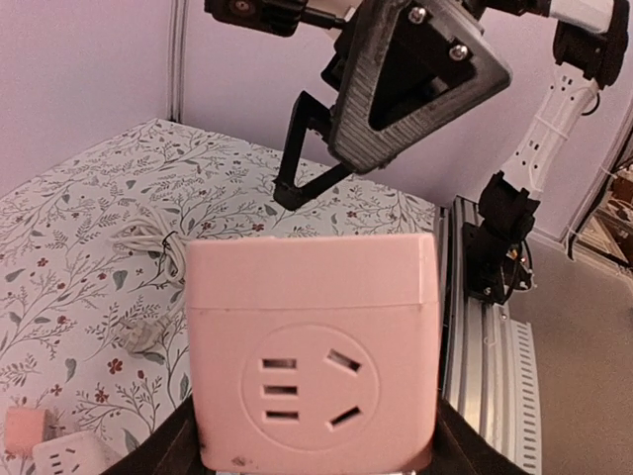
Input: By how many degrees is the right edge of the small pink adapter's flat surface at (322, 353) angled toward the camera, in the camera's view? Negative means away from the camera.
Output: 1
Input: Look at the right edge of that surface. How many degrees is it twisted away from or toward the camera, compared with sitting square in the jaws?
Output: 2 degrees toward the camera
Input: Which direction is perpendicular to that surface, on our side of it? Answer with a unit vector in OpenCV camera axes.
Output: x=-0.03, y=-0.08, z=-1.00
